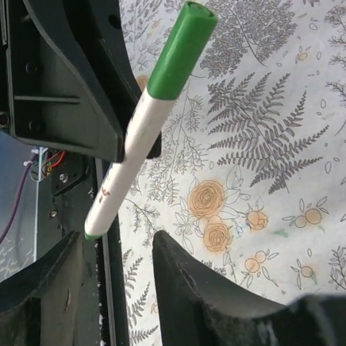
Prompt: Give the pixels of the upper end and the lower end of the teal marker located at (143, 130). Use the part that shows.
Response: (203, 6) and (90, 240)

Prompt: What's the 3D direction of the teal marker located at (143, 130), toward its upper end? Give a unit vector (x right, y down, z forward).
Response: [0.42, -0.69, -0.59]

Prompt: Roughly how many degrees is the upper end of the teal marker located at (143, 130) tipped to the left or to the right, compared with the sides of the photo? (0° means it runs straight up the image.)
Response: 26° right.

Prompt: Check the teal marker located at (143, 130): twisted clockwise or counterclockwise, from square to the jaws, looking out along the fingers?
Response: CW.

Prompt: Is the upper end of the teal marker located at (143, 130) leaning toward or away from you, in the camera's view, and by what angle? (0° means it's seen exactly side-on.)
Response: 37° toward.

